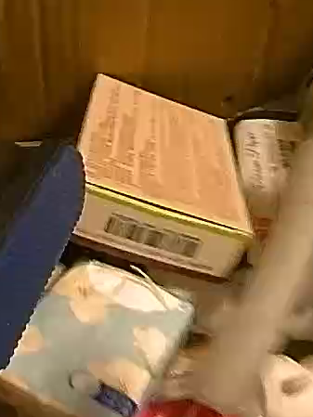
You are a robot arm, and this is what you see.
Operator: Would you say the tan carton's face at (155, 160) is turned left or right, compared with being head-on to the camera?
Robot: Right.
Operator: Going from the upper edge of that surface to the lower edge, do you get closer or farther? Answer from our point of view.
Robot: Closer.
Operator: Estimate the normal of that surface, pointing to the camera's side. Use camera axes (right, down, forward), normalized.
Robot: [0.35, -0.73, -0.59]
